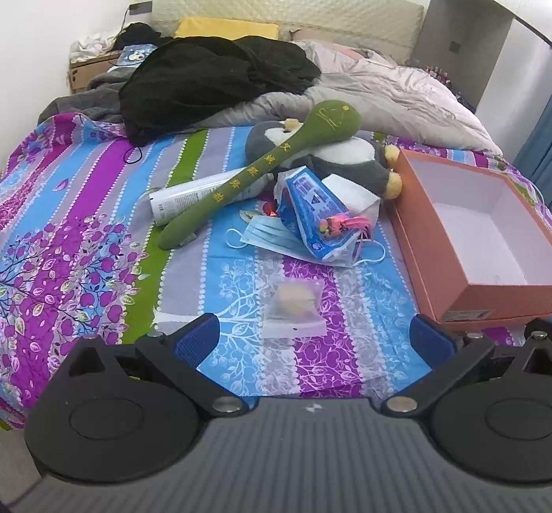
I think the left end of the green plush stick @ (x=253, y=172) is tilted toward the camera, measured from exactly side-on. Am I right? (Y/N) Y
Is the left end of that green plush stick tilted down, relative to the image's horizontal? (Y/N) Y
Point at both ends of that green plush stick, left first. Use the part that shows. (x=158, y=247) and (x=354, y=106)
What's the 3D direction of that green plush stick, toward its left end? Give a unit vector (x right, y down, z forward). [-0.75, 0.64, -0.18]
